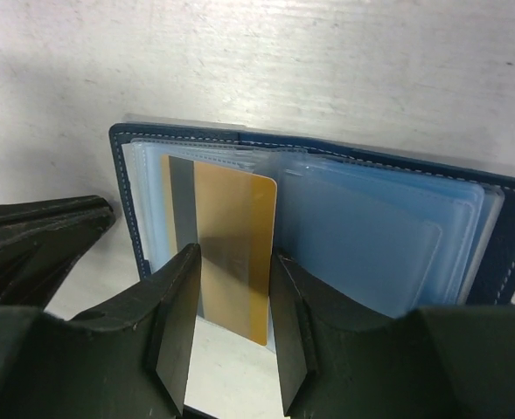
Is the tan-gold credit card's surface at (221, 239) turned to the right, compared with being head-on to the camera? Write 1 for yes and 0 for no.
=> 0
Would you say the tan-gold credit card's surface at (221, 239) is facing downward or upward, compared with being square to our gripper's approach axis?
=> Upward
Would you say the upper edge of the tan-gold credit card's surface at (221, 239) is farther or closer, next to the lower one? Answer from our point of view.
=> Closer
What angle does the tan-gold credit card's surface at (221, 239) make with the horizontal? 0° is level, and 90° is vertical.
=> 10°
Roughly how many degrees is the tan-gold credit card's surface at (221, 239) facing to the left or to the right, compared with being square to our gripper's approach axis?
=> To the left by 31°
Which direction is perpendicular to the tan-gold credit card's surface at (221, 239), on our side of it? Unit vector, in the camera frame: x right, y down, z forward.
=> [-0.45, 0.42, -0.79]
